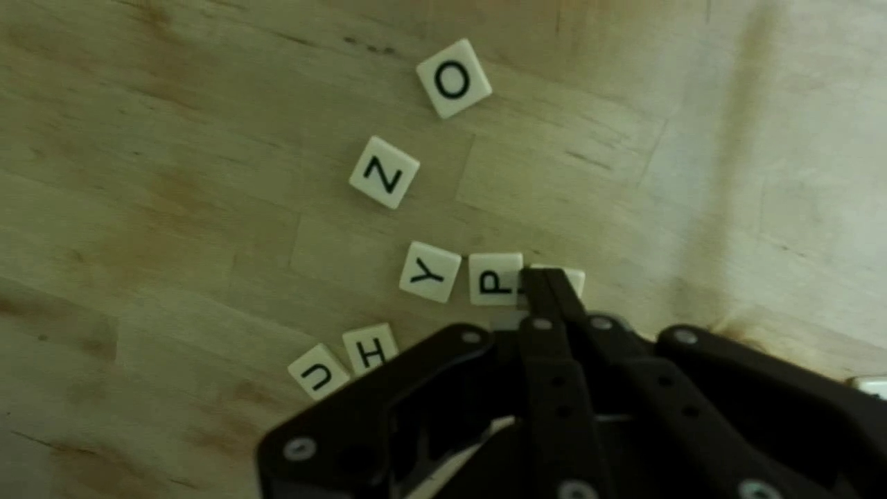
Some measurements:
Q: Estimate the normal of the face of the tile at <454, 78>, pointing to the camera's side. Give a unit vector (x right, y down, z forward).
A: (-0.14, 0.24, -0.96)
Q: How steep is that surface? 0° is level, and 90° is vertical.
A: 3 degrees
